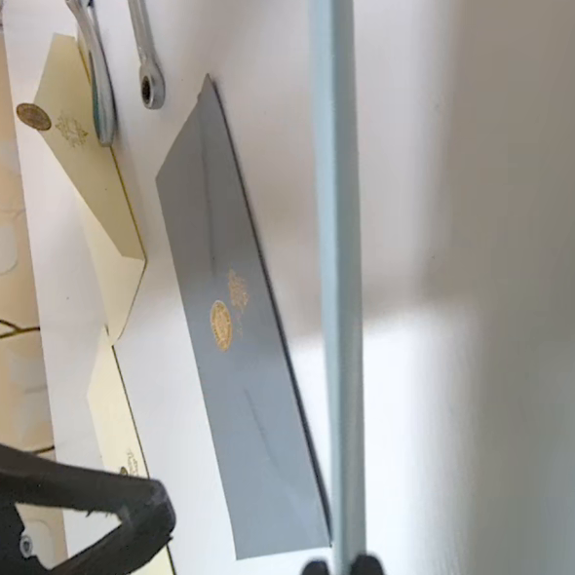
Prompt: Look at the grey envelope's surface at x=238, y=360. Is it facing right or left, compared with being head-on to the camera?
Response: Left.

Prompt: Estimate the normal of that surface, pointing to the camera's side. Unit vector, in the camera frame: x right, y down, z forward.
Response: (-0.86, 0.13, -0.49)

